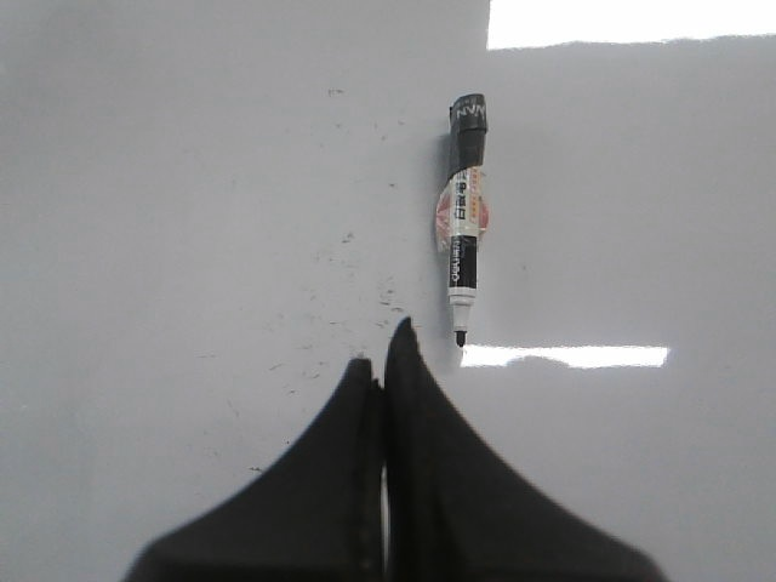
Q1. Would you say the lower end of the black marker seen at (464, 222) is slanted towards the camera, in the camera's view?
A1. yes

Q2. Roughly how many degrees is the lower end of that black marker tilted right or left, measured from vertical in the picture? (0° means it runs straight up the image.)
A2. left by 1 degree

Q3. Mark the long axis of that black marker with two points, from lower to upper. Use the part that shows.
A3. (461, 346) and (467, 94)

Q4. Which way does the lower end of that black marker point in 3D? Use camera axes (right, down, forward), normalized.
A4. (-0.05, 0.99, -0.13)

